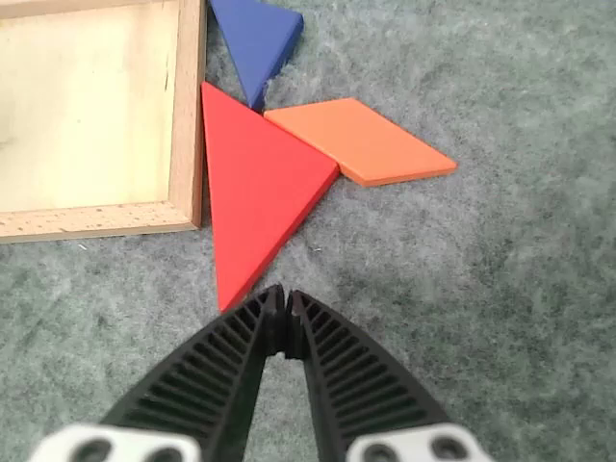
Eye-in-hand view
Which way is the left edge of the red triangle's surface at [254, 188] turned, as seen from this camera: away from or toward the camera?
away from the camera
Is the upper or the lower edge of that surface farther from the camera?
the upper edge
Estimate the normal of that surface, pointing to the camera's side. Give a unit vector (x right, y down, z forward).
x=-0.08, y=-0.30, z=-0.95
